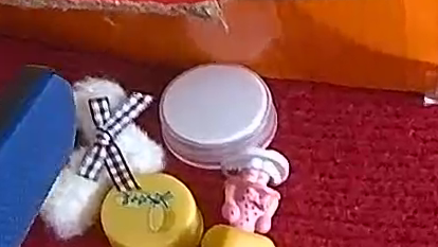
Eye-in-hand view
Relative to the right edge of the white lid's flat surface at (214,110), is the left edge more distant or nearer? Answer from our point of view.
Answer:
More distant.
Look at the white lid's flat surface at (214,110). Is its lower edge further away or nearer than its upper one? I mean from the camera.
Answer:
Nearer.
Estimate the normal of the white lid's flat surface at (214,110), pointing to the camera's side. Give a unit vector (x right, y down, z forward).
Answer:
x=-0.16, y=-0.60, z=-0.78
